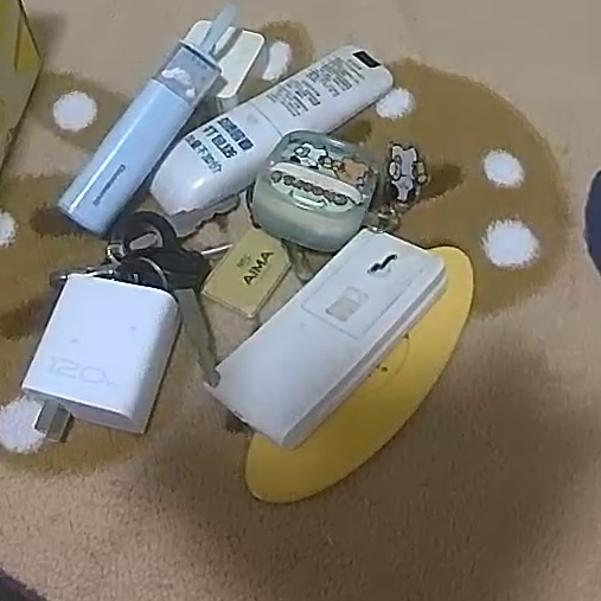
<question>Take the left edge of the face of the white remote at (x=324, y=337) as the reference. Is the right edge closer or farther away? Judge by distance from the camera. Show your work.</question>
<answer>Normal (right, down, forward): x=-0.20, y=-0.56, z=-0.80
Result: closer</answer>
